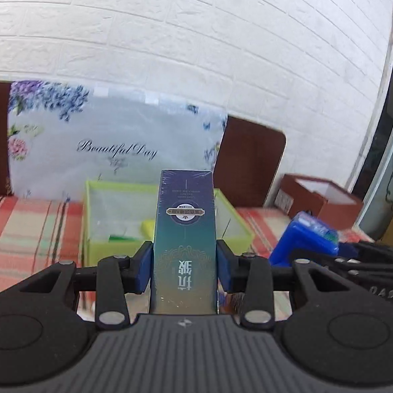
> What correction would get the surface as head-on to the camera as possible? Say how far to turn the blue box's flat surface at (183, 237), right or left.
0 degrees
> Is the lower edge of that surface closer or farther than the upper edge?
closer
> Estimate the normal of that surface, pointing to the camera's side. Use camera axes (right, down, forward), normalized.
[0.04, -0.65, -0.76]
